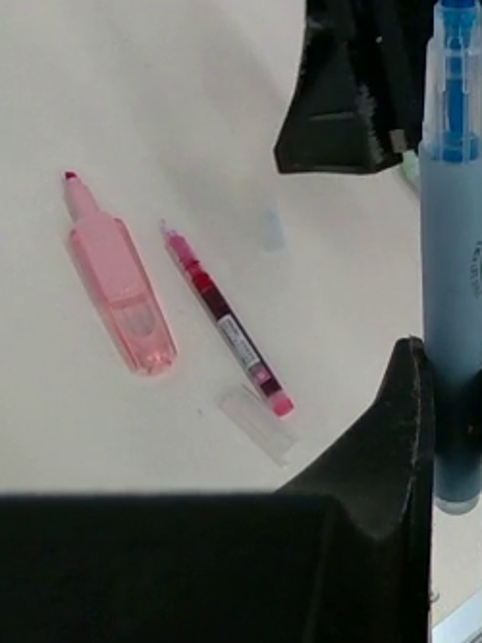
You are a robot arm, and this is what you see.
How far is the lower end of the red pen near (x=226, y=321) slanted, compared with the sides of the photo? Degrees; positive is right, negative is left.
32

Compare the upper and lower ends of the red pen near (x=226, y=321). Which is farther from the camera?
The upper end.

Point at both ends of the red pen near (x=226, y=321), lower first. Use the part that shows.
(x=286, y=415) and (x=164, y=224)

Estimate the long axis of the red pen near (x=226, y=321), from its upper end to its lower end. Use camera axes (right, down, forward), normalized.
[0.51, 0.81, -0.30]

